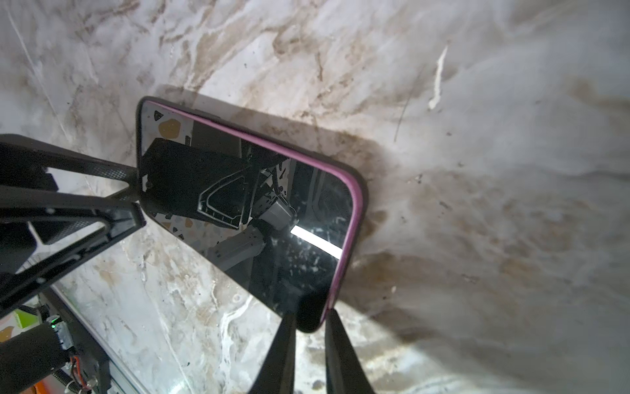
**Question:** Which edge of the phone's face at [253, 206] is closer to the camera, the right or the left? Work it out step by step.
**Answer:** Normal (right, down, forward): (-0.44, 0.19, -0.88)
Result: right

